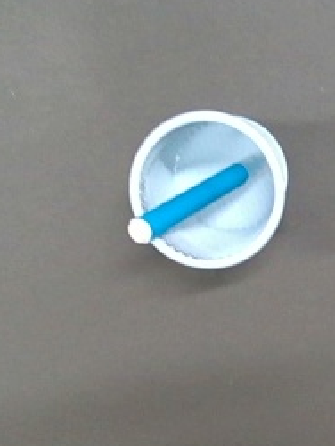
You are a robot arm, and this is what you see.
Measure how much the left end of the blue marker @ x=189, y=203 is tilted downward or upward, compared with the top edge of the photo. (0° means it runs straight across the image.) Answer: 30° downward.
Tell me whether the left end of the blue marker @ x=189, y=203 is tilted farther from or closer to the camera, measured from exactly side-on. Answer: Closer to the camera.
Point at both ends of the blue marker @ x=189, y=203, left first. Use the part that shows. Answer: x=131, y=236 and x=247, y=169
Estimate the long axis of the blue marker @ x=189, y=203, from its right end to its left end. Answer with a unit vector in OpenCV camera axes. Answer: [-0.67, 0.40, -0.62]
